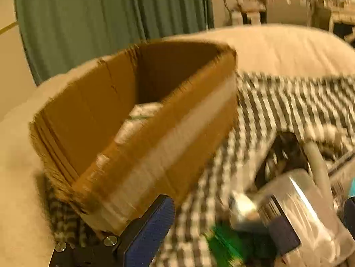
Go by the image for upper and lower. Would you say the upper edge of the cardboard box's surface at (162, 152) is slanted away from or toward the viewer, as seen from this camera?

toward

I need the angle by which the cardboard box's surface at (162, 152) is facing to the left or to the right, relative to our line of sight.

right by 48 degrees

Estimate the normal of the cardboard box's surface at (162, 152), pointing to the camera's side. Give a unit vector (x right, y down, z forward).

(0.77, 0.19, -0.61)

